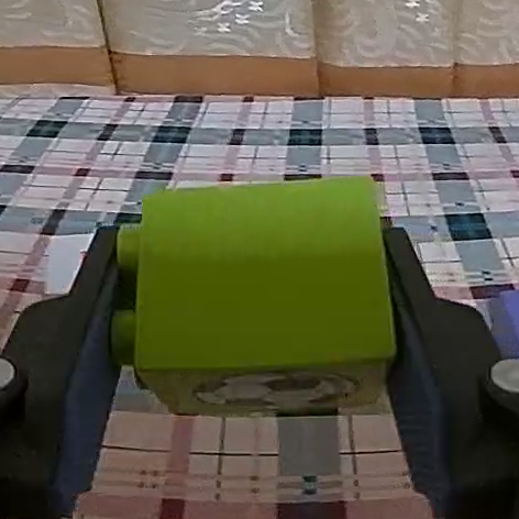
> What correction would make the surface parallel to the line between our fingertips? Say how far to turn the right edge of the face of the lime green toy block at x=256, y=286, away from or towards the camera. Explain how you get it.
Normal (right, down, forward): (-0.01, -0.41, -0.91)
Line between the fingertips: (1.00, 0.00, 0.02)
Result: turn it away from the camera by 2°
